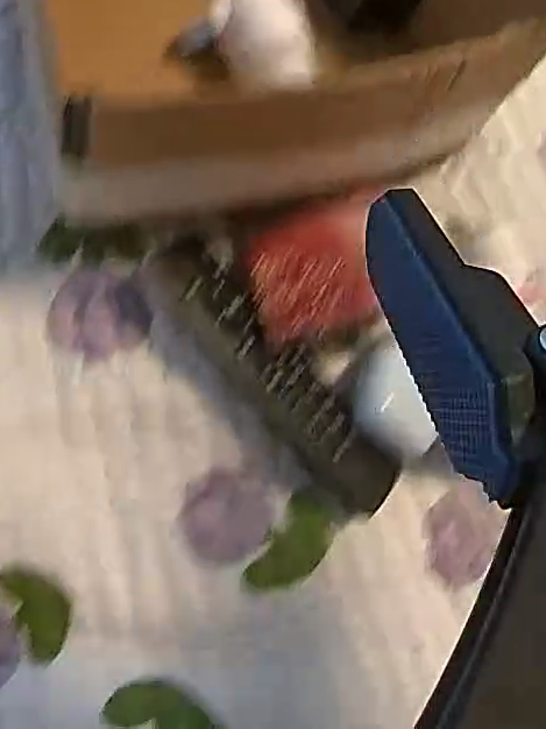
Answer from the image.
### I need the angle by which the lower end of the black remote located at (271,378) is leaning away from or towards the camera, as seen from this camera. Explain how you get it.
Ends: lower (384,503); upper (161,248)
Axis, upper to lower (right, down, forward): x=0.64, y=0.76, z=0.11
Result: Away from the camera by 7°.

